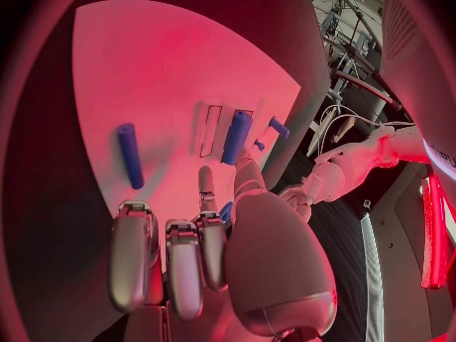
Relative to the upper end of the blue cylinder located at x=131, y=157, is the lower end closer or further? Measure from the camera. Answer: Further.
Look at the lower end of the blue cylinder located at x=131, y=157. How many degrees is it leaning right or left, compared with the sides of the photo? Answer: 13 degrees right.
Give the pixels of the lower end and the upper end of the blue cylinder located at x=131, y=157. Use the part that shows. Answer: x=139, y=188 and x=124, y=124
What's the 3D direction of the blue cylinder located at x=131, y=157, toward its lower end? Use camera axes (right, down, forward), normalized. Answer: [-0.22, 0.75, 0.62]
